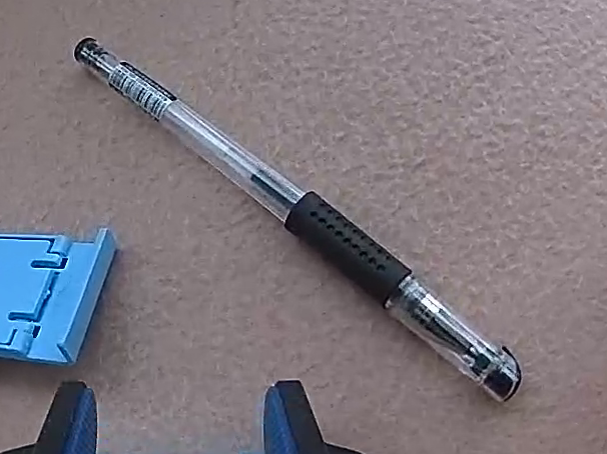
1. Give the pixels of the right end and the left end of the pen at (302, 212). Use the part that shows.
(515, 391) and (78, 44)
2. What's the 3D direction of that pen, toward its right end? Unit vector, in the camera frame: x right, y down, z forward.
(0.75, 0.60, -0.27)
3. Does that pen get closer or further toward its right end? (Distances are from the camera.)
Closer.
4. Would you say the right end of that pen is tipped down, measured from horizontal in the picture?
Yes.
